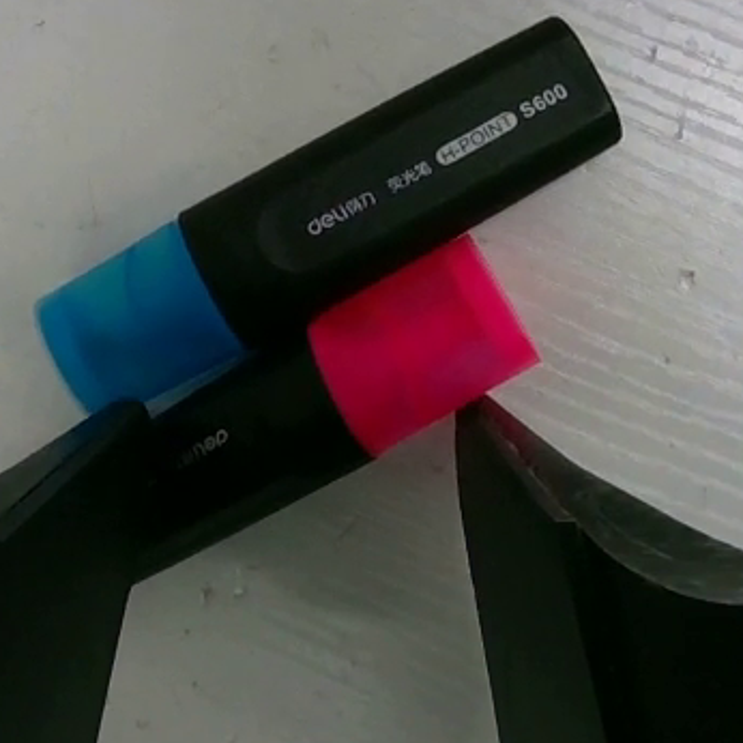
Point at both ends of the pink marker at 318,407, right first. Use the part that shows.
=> 507,292 and 122,526
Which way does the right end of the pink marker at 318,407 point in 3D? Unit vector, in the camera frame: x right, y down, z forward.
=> (0.85, -0.52, -0.13)
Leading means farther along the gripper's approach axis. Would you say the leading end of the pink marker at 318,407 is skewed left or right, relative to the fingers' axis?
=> Right
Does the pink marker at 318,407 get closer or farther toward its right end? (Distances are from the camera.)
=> Closer
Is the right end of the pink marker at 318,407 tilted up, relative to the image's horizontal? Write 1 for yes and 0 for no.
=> 1
